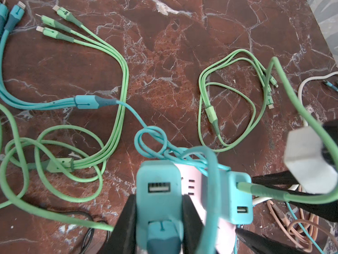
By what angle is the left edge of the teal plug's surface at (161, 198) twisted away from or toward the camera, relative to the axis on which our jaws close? 6° toward the camera.
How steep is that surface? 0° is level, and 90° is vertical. 11°.
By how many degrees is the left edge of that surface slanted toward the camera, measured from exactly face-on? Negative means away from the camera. 7
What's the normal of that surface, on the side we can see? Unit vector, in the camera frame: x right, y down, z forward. (0.16, -0.13, -0.98)
